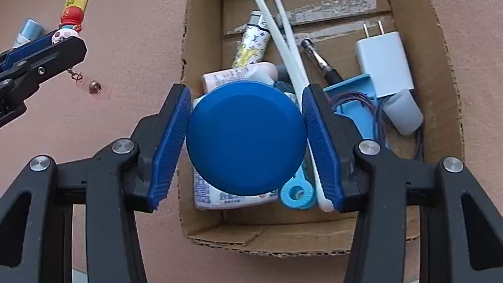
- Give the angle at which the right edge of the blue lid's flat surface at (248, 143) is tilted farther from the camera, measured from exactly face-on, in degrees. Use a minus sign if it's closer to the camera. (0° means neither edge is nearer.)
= -1
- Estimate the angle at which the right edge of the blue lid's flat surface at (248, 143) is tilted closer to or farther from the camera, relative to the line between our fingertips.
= 1° closer to the camera
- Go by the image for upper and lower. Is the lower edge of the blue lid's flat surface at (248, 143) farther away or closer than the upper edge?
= farther away
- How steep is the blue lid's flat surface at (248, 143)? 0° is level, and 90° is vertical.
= 22°
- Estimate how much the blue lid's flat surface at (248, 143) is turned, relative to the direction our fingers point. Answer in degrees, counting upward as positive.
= 29
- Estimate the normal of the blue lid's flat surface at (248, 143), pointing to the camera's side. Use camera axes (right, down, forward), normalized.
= (0.00, 0.19, -0.98)
